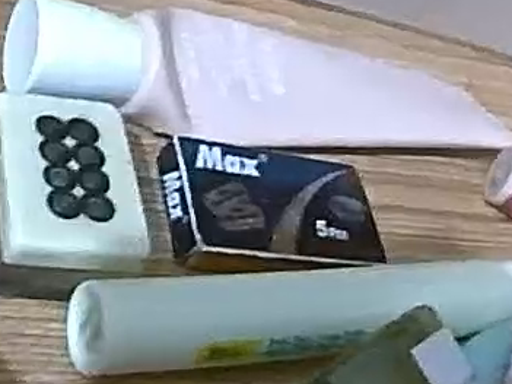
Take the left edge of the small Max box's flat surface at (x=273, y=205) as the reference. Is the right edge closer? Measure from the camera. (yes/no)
no
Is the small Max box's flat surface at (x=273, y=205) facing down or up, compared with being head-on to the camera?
up
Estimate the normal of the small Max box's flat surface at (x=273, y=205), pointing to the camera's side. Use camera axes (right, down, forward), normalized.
x=0.48, y=-0.59, z=-0.65
